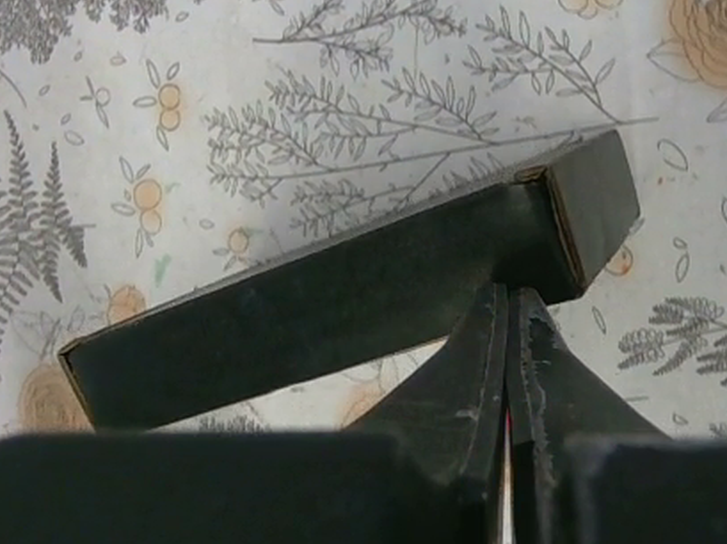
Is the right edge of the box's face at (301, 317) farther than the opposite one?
no
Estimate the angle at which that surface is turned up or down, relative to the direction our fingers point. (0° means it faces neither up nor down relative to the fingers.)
up by 40 degrees
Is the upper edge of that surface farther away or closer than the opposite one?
closer
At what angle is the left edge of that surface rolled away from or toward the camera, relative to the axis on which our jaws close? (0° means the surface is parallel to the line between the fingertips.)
away from the camera by 15 degrees
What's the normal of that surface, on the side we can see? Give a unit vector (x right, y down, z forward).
x=-0.44, y=0.24, z=-0.87
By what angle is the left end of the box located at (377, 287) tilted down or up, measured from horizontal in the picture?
down by 21 degrees
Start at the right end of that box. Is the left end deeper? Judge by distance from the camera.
yes
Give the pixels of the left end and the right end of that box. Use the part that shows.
(76, 403) and (638, 185)
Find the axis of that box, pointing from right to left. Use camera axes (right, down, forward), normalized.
x=-0.82, y=0.33, z=0.47
